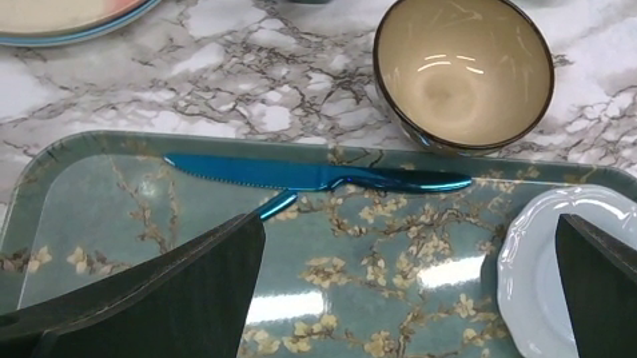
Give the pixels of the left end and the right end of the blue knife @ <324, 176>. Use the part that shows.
<162, 167> and <470, 185>

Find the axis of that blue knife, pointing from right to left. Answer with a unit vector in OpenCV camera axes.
x=-1.00, y=-0.06, z=0.02

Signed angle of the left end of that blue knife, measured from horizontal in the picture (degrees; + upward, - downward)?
3

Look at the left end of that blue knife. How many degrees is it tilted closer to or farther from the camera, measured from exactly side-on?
0°

